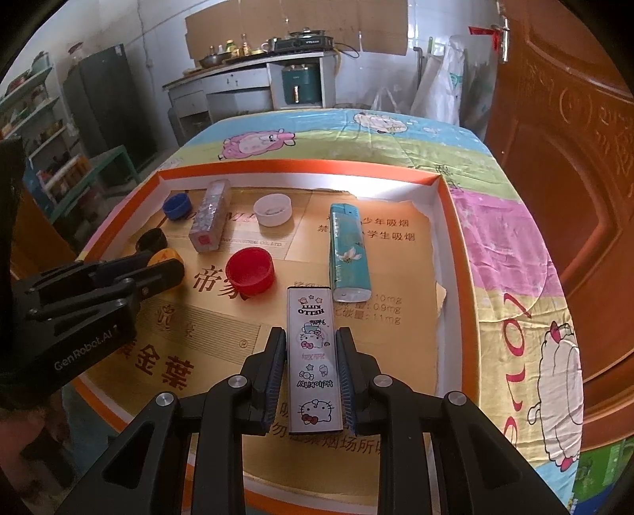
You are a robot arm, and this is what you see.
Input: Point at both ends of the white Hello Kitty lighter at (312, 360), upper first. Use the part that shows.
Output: (309, 285) and (314, 434)
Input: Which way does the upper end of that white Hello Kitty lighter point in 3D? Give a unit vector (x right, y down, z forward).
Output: [-0.05, -0.81, 0.59]
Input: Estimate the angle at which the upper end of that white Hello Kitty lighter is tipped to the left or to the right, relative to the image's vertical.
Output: 2° left
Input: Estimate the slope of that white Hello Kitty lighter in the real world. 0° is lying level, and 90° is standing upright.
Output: 4°
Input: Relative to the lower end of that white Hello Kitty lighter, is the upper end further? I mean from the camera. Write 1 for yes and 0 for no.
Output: 1
